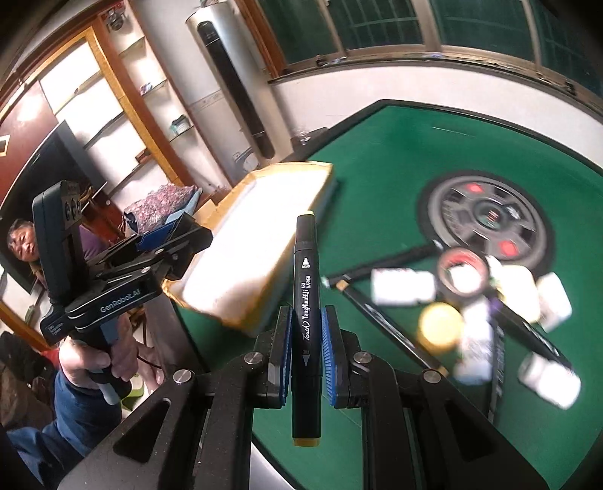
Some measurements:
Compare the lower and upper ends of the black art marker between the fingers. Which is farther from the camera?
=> upper
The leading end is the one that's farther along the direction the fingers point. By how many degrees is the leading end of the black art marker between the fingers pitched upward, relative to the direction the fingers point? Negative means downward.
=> 42
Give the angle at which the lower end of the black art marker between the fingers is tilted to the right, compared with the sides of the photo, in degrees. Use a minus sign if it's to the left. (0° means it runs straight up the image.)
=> 0
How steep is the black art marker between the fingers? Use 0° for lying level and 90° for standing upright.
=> 6 degrees
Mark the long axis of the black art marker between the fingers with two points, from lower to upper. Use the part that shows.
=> (307,446) and (306,211)
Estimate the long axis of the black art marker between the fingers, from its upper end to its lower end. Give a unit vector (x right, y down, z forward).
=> x=0.00, y=0.81, z=-0.59
